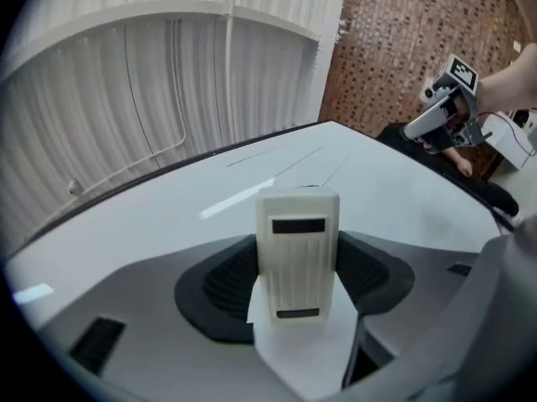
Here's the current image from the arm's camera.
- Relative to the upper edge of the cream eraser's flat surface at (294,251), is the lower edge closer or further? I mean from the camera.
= Further.
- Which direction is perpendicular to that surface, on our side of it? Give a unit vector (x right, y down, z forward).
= x=-0.20, y=0.21, z=-0.96
